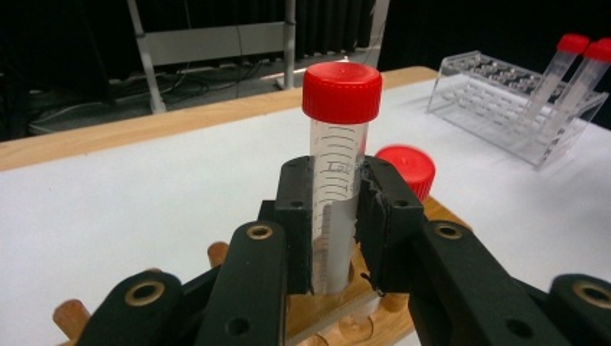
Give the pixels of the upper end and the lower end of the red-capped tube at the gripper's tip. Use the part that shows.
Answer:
column 343, row 63 and column 328, row 294
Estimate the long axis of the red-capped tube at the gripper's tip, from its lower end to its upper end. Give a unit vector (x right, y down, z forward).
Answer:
(0.01, -0.85, -0.53)
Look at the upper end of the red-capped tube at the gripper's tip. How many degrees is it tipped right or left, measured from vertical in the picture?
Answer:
4 deg right
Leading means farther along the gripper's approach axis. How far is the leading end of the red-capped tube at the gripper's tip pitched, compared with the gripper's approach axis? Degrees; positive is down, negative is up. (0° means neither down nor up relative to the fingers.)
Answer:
75
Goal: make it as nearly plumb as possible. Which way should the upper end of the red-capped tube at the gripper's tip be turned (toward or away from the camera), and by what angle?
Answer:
Turn it 6 deg toward the camera
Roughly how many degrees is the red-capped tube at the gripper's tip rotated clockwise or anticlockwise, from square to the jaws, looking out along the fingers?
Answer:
0 deg
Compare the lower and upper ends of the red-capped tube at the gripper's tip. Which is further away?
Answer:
The lower end
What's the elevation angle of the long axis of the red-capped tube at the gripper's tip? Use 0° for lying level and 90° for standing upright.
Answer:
83 deg
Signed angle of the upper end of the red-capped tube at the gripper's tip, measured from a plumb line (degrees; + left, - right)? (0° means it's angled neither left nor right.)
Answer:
4
